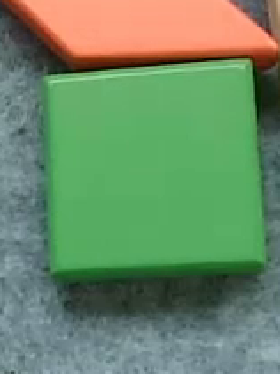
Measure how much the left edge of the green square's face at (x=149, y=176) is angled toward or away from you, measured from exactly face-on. 2° away
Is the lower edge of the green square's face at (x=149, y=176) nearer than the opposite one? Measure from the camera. yes
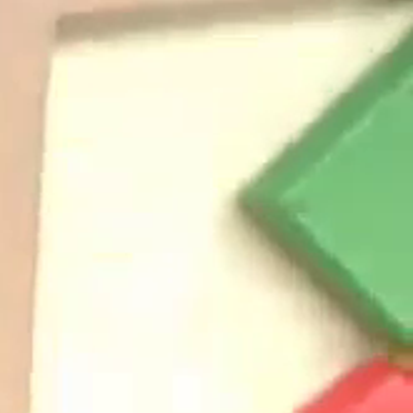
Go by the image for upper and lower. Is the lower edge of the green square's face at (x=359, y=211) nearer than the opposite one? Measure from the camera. no
